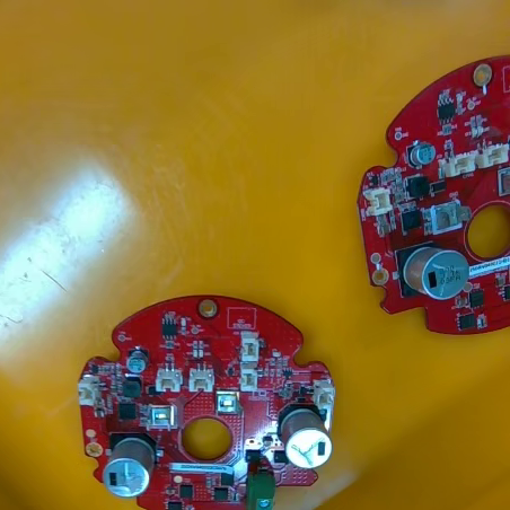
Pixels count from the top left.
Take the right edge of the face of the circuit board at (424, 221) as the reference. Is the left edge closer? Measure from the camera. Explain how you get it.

Normal (right, down, forward): [0.13, 0.11, -0.99]
Result: yes

